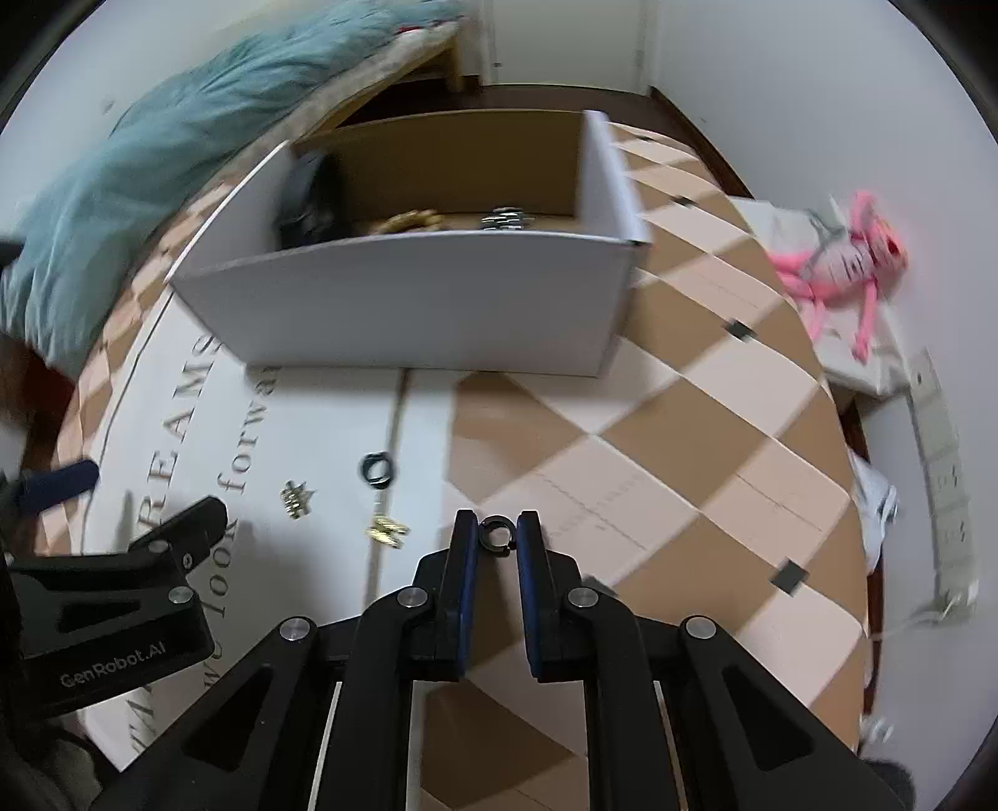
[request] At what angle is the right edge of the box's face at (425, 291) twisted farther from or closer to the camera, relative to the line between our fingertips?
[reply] Closer by 5°.
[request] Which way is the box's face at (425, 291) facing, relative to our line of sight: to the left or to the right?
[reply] Left.
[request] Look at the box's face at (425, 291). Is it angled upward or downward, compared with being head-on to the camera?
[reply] Down.
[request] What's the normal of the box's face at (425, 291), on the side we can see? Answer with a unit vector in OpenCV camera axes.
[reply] (-0.08, 0.89, -0.45)
